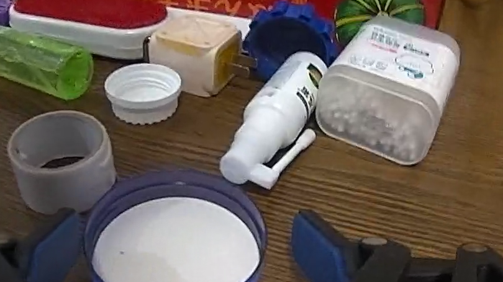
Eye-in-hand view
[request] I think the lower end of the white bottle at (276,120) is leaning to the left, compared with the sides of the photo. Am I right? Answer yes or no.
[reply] Yes.
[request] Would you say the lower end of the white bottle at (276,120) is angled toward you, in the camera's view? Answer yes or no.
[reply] Yes.
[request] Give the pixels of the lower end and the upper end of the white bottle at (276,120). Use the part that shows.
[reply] (241,188) and (310,52)
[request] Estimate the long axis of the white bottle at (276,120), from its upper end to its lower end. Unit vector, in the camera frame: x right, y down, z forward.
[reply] (-0.38, 0.70, -0.61)
